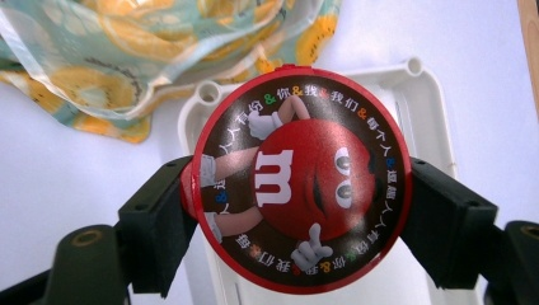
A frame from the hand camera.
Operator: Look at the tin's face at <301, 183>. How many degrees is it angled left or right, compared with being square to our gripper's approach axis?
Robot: 3° right
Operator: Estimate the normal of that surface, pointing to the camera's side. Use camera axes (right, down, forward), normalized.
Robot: [0.05, 0.03, -1.00]
